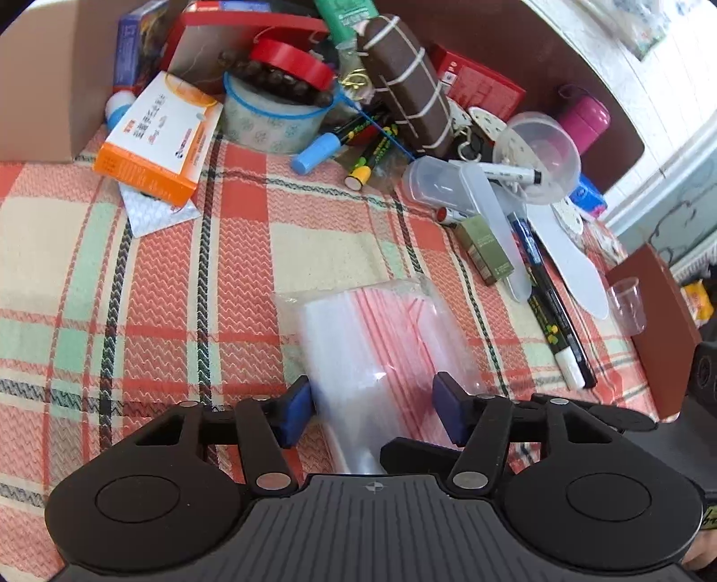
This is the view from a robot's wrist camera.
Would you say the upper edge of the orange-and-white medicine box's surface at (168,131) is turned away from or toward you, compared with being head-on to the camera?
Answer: away from me
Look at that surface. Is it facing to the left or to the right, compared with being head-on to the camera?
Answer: to the right
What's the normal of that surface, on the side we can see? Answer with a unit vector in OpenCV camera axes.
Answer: x=0.73, y=-0.45, z=-0.51
